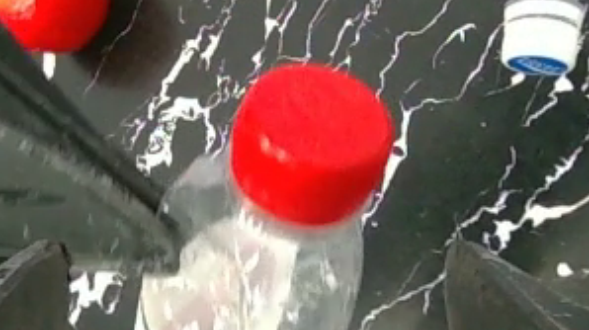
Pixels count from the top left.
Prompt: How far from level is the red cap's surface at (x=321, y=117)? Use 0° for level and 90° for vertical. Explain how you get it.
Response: Normal (right, down, forward): [0.20, -0.64, -0.74]
Up: [-0.52, -0.23, -0.82]
Result: 49°

